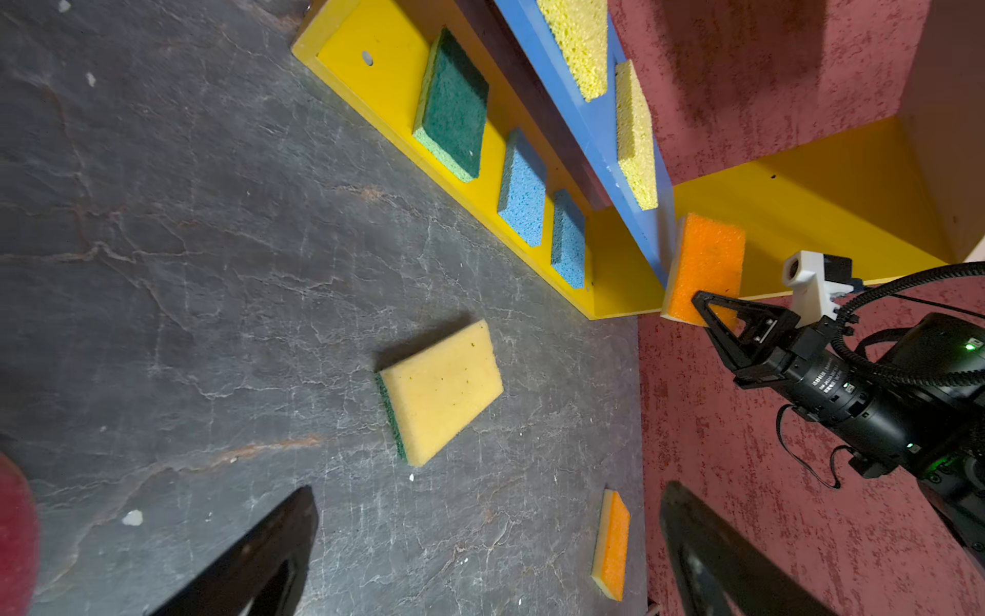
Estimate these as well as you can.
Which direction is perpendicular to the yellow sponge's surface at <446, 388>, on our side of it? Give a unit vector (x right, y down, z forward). x=0.80, y=-0.14, z=-0.59
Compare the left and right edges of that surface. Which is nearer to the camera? The left edge.
